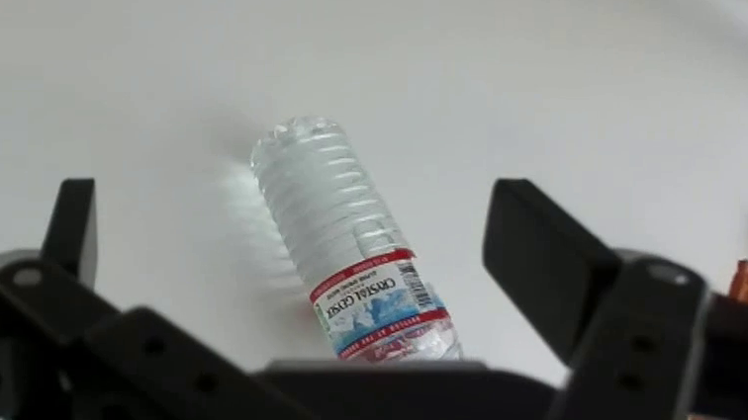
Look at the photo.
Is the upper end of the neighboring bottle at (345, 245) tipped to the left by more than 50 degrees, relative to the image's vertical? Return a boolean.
False
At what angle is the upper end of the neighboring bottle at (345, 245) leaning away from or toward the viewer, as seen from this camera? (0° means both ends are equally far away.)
22 degrees away.
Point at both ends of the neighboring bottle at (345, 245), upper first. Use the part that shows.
(283, 123) and (414, 379)
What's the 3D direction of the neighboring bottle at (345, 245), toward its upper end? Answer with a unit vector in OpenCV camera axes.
[-0.43, -0.82, 0.39]
